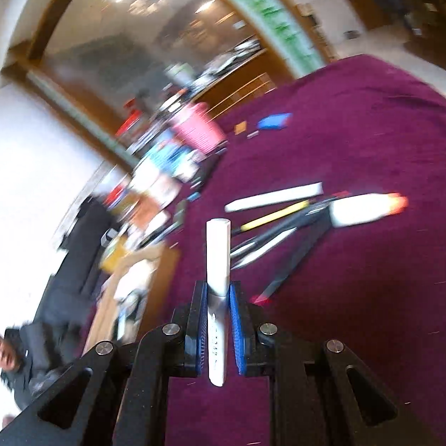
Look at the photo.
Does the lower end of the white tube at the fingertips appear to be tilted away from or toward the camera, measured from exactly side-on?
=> away
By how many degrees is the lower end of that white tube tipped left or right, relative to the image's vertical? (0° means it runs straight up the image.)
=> 0 deg
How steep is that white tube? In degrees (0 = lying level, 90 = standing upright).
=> 40 deg
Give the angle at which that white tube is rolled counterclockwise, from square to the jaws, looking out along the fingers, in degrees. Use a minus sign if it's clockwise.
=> 0
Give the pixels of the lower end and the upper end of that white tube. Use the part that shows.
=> <218, 386> and <218, 218>
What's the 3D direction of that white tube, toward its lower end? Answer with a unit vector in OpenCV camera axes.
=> [0.00, 0.99, 0.16]
